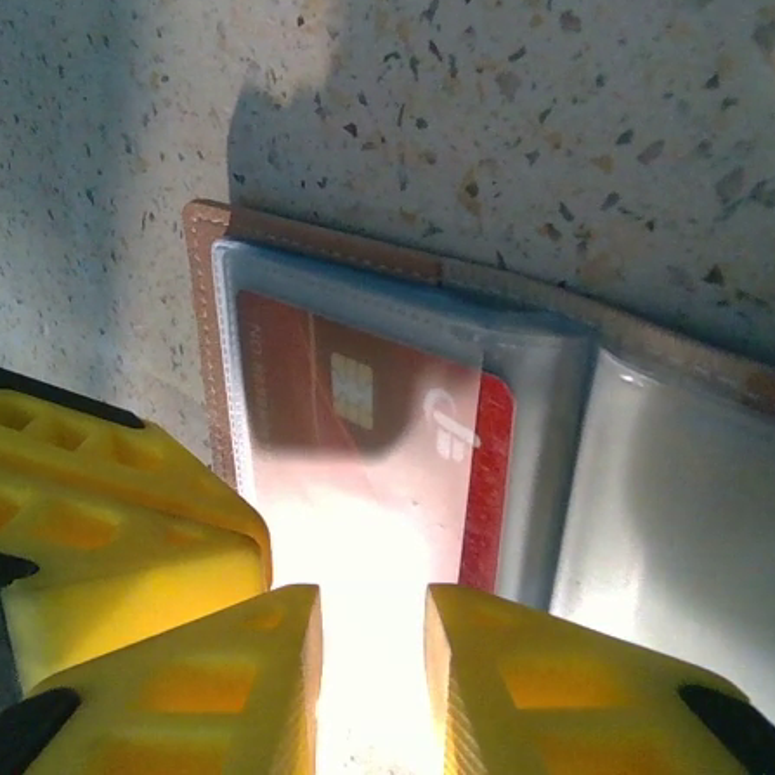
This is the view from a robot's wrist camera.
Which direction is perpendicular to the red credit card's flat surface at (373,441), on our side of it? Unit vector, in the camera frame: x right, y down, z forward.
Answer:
(-0.65, 0.37, -0.67)
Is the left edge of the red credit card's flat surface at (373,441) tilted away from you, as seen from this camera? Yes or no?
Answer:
Yes
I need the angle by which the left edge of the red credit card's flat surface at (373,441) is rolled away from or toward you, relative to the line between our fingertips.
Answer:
42° away
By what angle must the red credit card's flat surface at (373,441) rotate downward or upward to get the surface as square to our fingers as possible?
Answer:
Turn it 1° up
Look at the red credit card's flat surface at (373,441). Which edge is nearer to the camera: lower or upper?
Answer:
Upper
